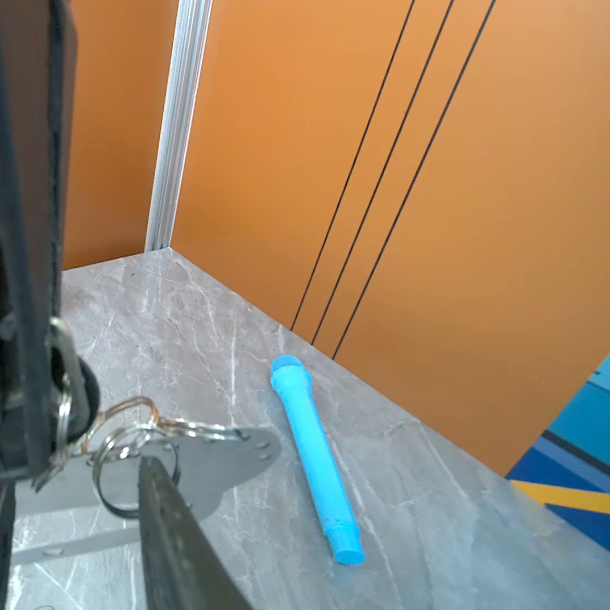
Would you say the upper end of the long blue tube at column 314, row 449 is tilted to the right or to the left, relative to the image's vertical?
left
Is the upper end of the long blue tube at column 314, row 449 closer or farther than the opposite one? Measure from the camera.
farther
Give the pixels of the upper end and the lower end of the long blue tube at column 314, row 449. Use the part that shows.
column 282, row 356 and column 353, row 565
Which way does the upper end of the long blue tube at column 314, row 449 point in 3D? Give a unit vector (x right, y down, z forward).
[-0.25, -0.60, 0.76]
